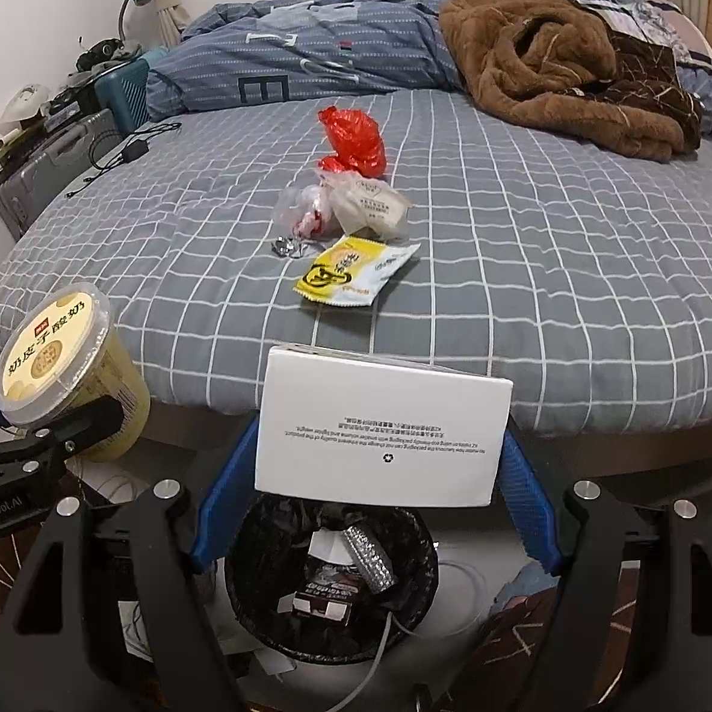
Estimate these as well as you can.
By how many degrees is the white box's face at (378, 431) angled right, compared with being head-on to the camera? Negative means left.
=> 6
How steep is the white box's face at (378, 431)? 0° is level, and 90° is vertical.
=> 37°
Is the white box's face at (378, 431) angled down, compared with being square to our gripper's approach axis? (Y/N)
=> N
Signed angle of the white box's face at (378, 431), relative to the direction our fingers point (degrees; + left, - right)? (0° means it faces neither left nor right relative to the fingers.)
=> -6
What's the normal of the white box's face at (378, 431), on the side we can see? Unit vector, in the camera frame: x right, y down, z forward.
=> [0.04, 0.00, -1.00]
